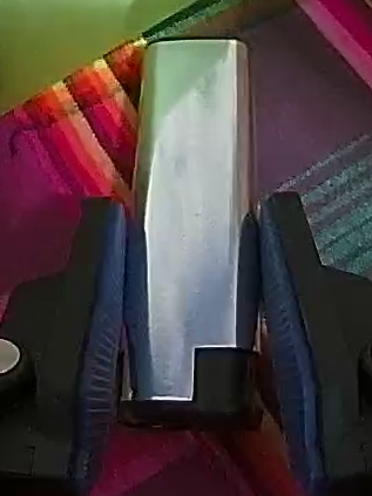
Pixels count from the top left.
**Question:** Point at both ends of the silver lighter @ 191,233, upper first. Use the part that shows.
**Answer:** 199,39 and 182,427

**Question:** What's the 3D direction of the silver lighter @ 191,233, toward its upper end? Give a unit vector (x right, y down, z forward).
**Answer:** [0.04, -0.91, 0.41]

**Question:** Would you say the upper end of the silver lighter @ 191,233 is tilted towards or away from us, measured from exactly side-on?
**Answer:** away

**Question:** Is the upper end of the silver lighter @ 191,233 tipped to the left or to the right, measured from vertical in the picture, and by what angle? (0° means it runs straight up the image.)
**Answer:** 2 deg right

